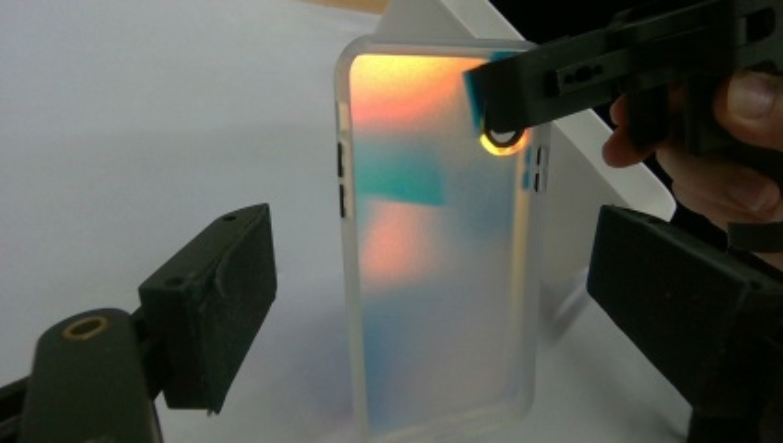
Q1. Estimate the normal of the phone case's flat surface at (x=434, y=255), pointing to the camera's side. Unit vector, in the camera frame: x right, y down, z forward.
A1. x=0.29, y=0.20, z=-0.94

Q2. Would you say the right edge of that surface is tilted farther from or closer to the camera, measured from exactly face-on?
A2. Farther.

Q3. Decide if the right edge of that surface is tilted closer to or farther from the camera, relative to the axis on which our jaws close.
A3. Farther.

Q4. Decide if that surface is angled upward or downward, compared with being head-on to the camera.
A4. Down.

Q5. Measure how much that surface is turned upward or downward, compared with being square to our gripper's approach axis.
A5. Up by 6°.

